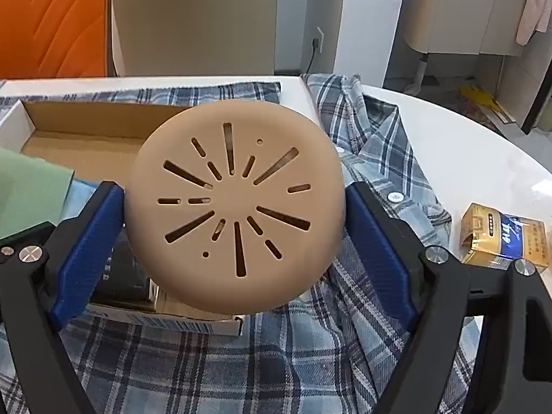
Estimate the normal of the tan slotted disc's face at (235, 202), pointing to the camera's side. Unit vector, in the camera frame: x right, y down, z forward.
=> (0.06, -0.21, -0.98)
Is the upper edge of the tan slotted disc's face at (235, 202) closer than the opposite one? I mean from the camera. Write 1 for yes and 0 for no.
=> 0
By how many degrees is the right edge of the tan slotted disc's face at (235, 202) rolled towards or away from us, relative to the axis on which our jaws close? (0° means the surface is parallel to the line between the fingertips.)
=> 3 degrees towards
